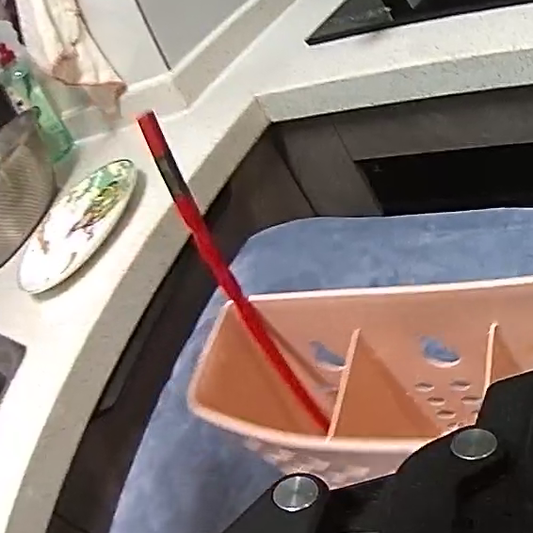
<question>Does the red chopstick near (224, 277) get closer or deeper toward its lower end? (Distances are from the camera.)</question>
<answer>Deeper</answer>
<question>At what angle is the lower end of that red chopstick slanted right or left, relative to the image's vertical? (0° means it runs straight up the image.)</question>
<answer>Right by 30°</answer>
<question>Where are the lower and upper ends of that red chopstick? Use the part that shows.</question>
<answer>(328, 430) and (143, 112)</answer>
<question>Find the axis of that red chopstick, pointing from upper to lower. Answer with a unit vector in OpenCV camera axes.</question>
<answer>x=0.51, y=0.84, z=0.20</answer>
